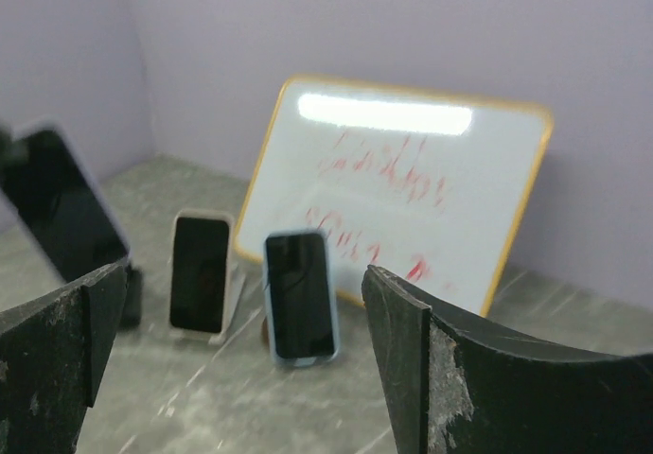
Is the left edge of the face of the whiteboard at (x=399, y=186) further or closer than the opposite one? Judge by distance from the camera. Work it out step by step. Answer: Normal (right, down, forward): [-0.34, -0.11, -0.93]
Result: Further.
